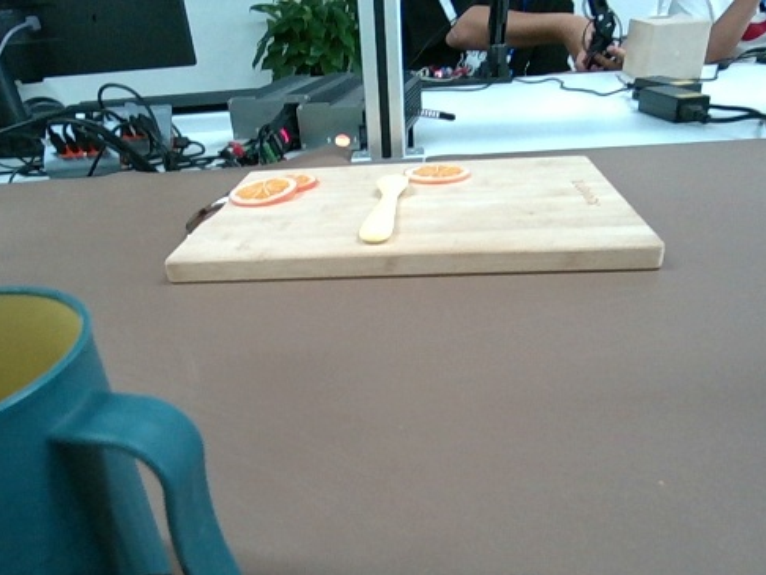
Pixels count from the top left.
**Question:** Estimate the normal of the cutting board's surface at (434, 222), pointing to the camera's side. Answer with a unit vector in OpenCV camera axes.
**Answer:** [-0.06, -0.91, -0.42]

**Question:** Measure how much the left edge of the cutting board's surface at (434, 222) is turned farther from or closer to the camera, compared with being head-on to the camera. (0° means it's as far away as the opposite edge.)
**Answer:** 5 degrees farther.

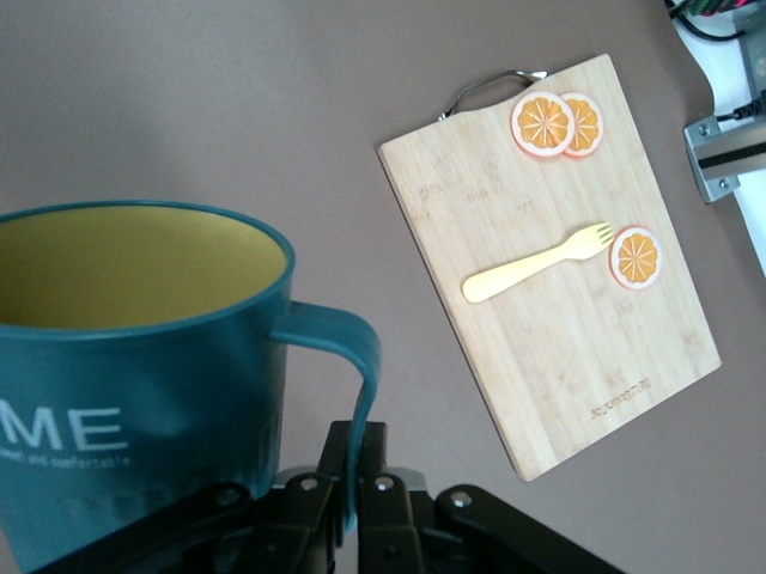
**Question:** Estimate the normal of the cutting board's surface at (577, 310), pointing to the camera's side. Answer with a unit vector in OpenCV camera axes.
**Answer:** [0.20, 0.03, -0.98]

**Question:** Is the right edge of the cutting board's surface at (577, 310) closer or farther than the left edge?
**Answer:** Farther.

